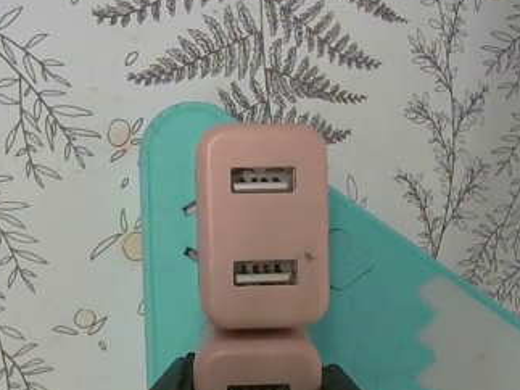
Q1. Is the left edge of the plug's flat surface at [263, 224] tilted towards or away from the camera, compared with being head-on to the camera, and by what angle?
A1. towards by 6 degrees

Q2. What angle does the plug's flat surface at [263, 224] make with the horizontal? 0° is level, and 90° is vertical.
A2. 12 degrees

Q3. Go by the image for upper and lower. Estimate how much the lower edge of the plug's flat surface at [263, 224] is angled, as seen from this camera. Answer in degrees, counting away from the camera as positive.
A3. -4

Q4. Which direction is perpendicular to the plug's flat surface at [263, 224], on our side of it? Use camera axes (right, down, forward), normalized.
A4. [0.10, -0.12, -0.99]

